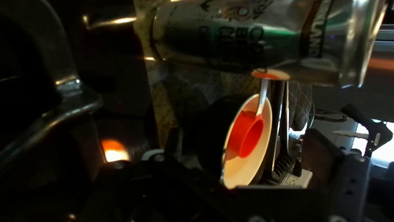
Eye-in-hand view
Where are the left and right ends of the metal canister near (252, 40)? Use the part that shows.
(151, 31) and (373, 51)
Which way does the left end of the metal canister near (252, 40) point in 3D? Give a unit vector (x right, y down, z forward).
x=-0.76, y=-0.27, z=0.59
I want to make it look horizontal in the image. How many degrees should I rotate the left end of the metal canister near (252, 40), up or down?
Turn it down by 5°
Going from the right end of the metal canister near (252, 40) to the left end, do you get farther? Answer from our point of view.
Yes
